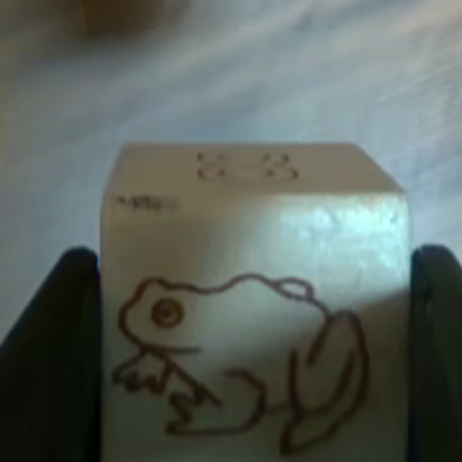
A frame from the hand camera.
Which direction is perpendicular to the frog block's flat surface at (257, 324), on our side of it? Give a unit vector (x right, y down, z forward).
[0.08, 0.31, -0.95]
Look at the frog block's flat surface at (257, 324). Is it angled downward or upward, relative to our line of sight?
Downward
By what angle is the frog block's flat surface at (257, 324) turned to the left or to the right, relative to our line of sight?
7 degrees to the right
